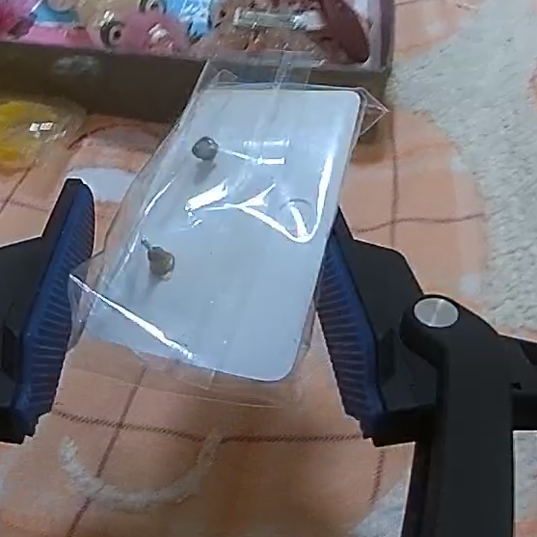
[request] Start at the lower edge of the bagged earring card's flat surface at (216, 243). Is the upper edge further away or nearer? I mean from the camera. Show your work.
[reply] Normal (right, down, forward): (-0.13, -0.48, -0.87)
Result: Further away.
